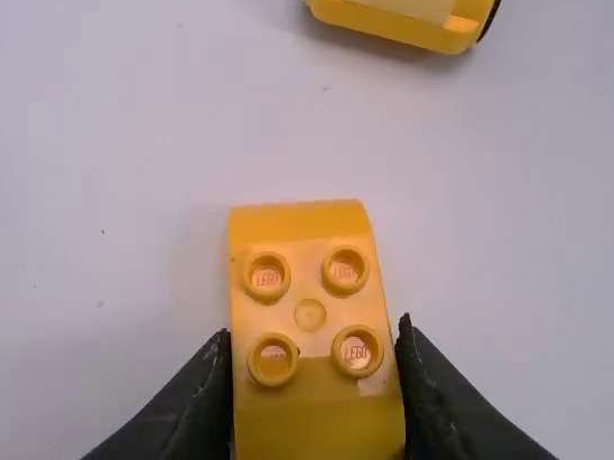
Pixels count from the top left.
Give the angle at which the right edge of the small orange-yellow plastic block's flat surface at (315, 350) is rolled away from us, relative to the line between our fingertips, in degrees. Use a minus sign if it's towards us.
3
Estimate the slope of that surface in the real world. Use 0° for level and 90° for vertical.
3°.
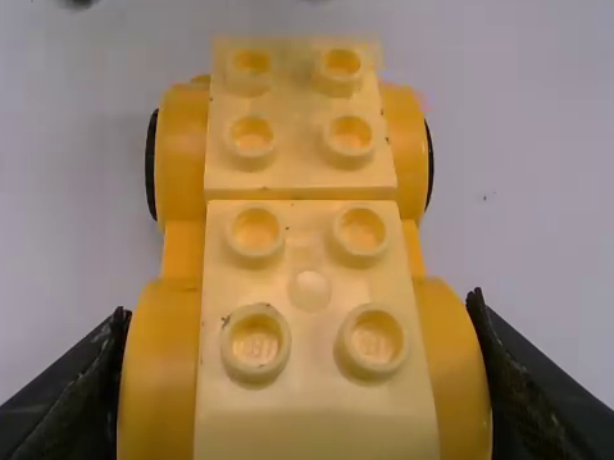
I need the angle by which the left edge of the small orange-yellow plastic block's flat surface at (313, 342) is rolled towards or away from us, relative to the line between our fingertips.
Towards by 2°.
